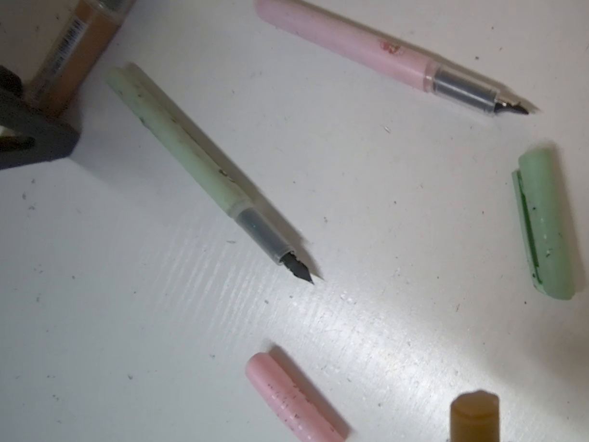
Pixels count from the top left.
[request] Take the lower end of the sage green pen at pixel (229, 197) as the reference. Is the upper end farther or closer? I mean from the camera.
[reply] farther
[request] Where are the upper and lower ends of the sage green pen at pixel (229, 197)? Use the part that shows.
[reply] (110, 69) and (310, 284)
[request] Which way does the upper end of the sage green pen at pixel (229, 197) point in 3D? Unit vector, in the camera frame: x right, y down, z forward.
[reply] x=-0.59, y=-0.68, z=0.43
